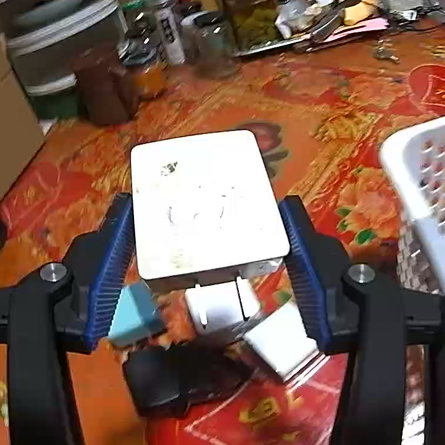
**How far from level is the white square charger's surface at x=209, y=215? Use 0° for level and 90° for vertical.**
24 deg.

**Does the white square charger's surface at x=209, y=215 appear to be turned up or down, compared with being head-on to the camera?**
Up.

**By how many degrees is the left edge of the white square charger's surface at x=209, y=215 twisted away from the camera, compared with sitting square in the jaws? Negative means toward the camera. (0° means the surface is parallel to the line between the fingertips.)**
3

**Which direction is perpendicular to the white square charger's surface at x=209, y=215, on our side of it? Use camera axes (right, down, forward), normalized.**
[0.00, -0.37, -0.93]

